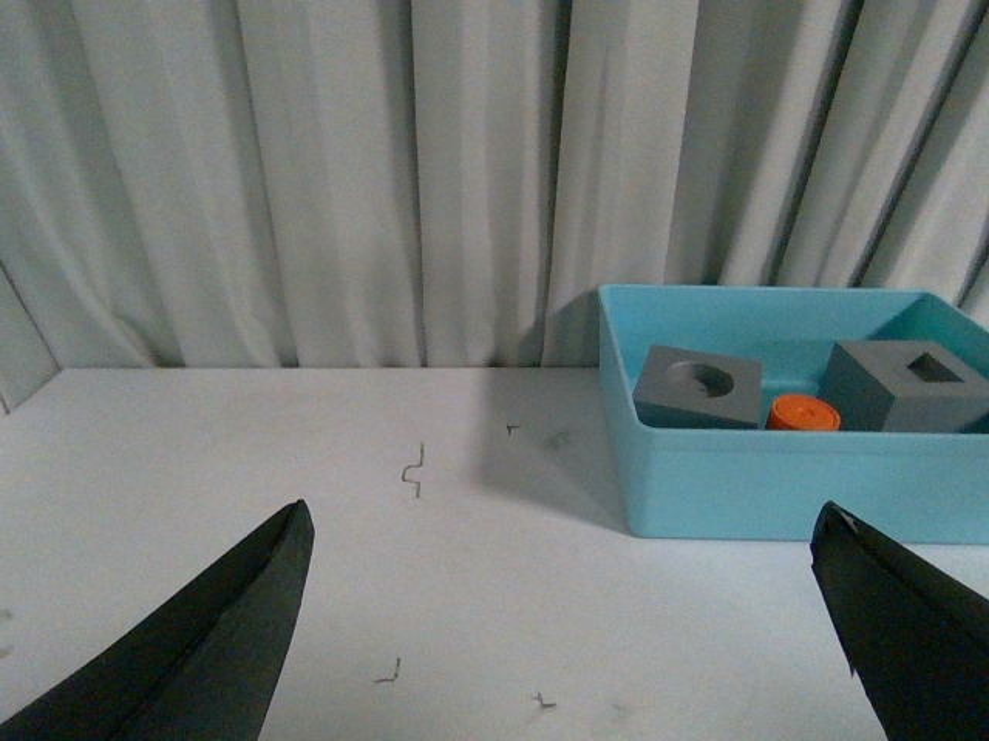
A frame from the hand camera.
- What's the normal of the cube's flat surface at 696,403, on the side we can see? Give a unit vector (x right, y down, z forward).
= (0.00, -0.81, -0.59)
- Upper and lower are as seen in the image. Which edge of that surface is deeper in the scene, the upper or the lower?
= upper
